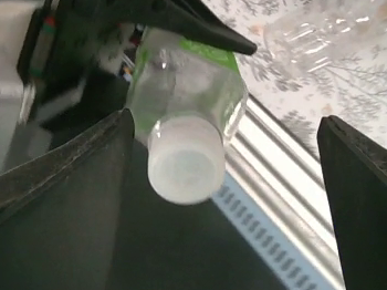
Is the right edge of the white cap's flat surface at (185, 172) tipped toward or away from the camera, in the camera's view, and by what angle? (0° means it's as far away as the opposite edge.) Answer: 1° toward.
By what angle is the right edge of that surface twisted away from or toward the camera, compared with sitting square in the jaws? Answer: 5° away.
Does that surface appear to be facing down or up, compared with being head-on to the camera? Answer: Down.
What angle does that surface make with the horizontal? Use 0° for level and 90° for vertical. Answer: 43°.
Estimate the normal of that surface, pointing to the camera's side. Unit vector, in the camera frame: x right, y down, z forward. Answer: [0.00, 0.45, -0.89]
